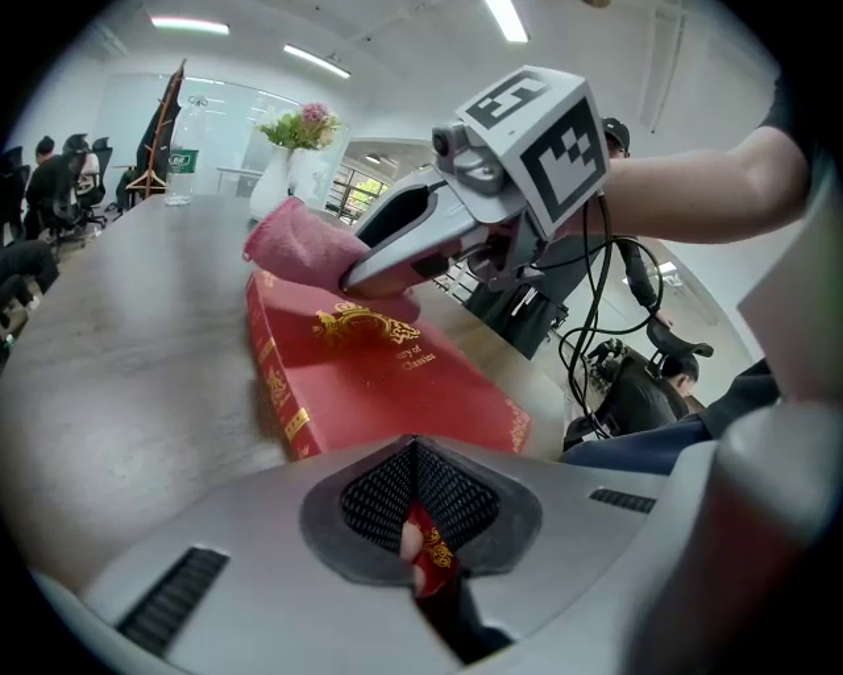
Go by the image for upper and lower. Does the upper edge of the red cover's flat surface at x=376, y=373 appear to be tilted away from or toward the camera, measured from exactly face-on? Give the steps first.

Normal (right, down, forward): [0.43, -0.75, -0.50]
Result: Away from the camera

